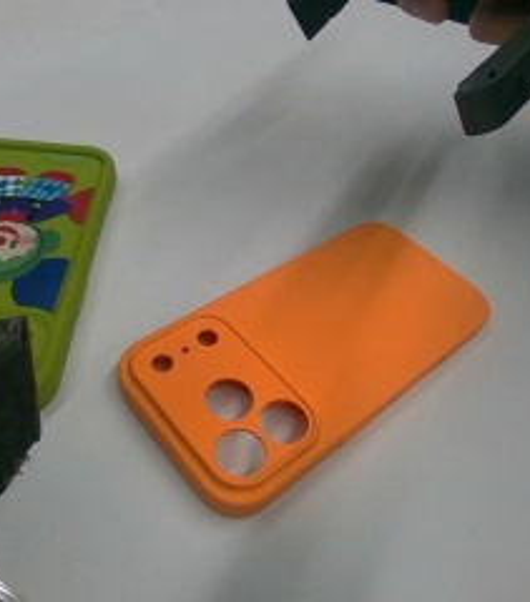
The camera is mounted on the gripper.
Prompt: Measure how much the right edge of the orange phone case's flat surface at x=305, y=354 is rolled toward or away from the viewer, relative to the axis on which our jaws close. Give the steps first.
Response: Normal (right, down, forward): x=0.16, y=-0.66, z=-0.73
Line between the fingertips: x=1.00, y=0.00, z=0.03
Result: away by 8 degrees

